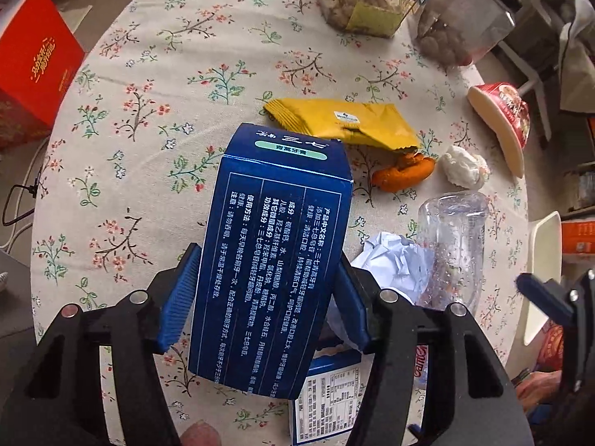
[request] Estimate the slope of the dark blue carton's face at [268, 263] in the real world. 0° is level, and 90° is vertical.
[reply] 10°.
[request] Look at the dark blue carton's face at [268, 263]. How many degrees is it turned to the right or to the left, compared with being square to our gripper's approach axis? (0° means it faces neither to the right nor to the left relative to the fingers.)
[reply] 2° left.
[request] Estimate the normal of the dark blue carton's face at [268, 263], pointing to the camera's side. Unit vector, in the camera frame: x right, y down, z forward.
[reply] (0.11, 0.07, -0.99)
